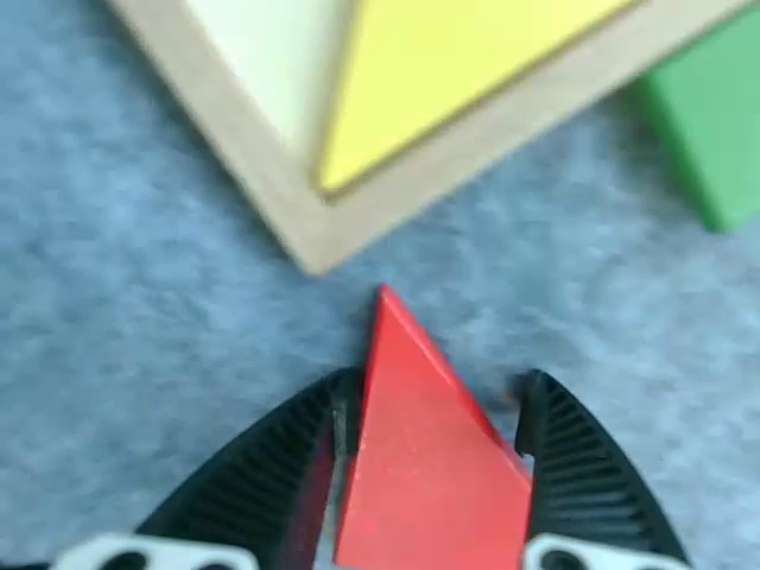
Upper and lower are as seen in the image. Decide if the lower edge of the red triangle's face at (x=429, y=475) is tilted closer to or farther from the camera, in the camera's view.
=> farther
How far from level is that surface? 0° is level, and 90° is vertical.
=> 6°
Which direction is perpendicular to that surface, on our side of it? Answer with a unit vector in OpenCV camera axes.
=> x=-0.08, y=0.32, z=-0.94
